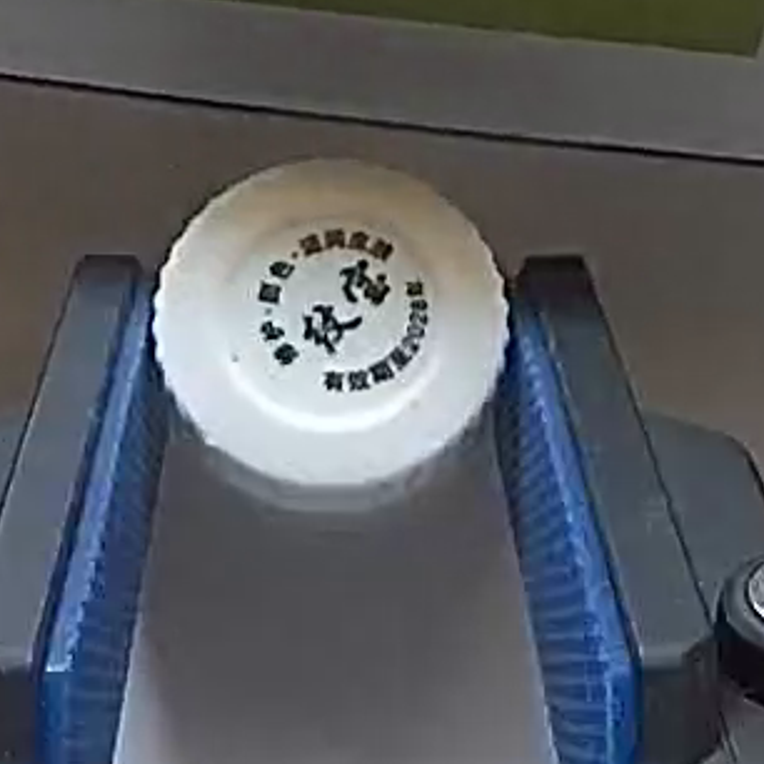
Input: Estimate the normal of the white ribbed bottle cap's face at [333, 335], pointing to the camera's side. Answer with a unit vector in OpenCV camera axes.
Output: x=-0.04, y=-0.26, z=-0.96
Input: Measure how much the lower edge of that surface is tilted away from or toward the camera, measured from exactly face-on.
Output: Toward by 17 deg
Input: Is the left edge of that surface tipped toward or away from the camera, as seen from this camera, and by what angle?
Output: Away by 4 deg
